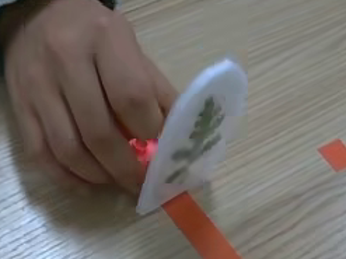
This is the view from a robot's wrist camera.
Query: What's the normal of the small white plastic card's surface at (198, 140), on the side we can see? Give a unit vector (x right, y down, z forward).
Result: (0.61, 0.65, -0.45)
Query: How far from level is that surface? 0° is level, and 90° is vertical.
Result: 86 degrees
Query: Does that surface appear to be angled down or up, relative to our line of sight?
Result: down
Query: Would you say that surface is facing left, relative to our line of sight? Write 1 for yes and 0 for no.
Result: 0
